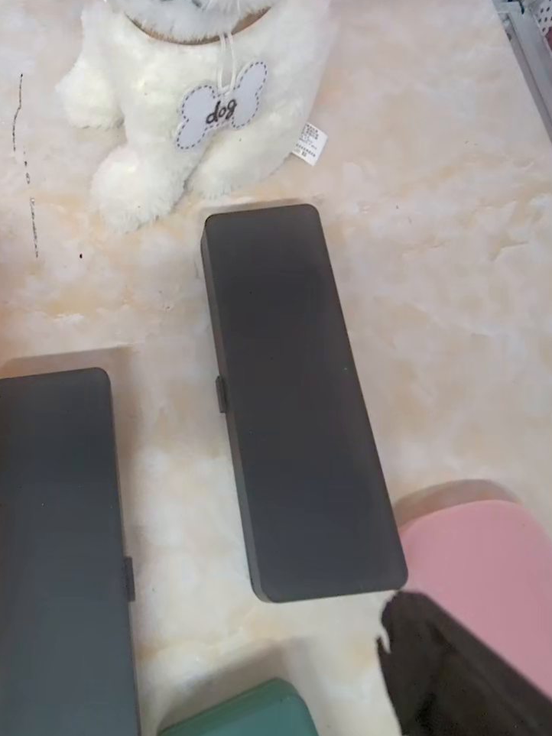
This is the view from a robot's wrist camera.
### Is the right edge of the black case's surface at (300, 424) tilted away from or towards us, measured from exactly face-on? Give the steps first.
Normal (right, down, forward): (0.21, -0.34, -0.92)
Result: away

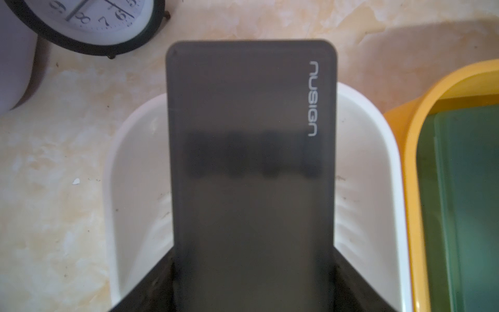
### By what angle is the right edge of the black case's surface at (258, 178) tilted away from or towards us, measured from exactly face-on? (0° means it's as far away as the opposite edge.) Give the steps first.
Normal (right, down, forward): (0.00, 0.07, -1.00)
Result: away by 3 degrees

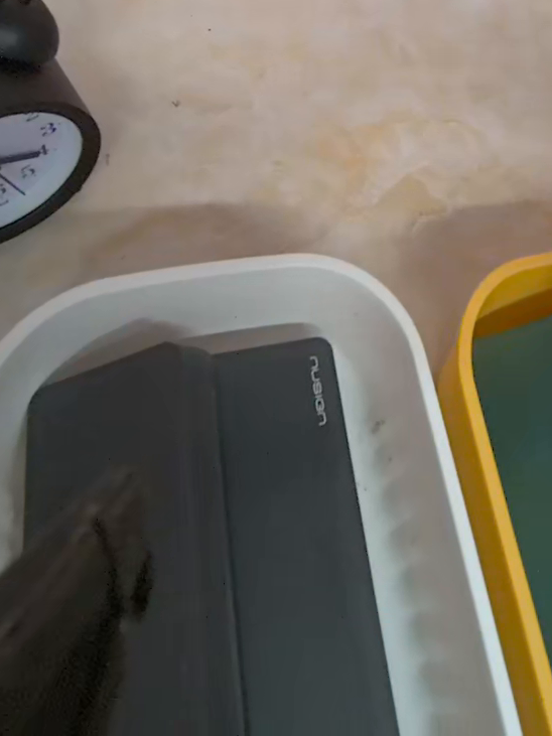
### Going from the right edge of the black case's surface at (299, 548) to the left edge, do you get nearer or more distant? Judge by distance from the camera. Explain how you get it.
Normal (right, down, forward): (0.20, -0.29, -0.94)
Result: nearer

